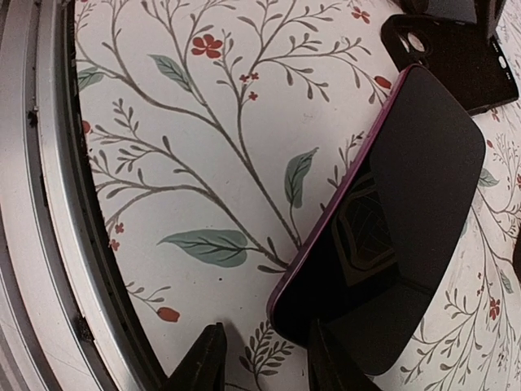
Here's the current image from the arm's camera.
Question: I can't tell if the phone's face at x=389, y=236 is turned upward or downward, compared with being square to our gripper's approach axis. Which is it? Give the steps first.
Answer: Normal (right, down, forward): x=0.14, y=-0.10, z=-0.98
Fingers: x=0.00, y=-0.43, z=0.90
Result: Up

